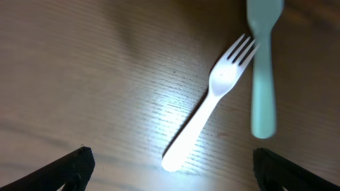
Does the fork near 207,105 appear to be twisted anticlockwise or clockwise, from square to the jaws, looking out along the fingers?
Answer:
clockwise
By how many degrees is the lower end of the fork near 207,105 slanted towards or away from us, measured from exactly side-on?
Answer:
away by 21°
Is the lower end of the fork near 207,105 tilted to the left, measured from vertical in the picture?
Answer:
yes
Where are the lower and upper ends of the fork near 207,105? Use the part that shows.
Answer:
166,171 and 249,37
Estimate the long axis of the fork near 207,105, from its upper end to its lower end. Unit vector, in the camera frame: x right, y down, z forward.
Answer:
x=-0.43, y=0.84, z=0.35
